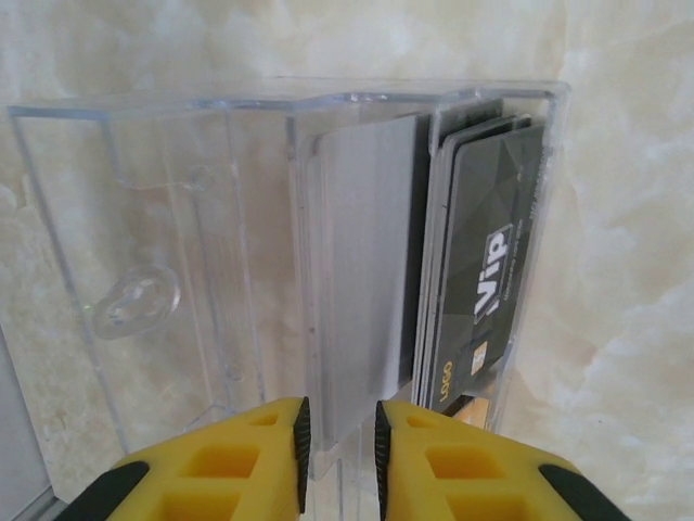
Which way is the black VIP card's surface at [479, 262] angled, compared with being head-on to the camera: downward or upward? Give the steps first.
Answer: Normal (right, down, forward): (0.68, 0.32, -0.66)
Result: downward
